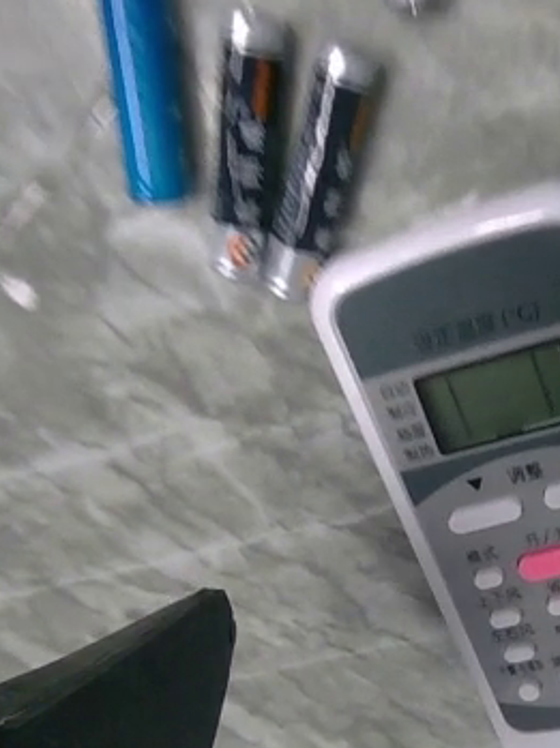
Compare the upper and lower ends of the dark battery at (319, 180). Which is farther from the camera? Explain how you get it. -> Ends: upper (356, 53); lower (284, 299)
Axis, lower to upper (right, down, forward): [0.27, -0.87, -0.41]
Result: The lower end
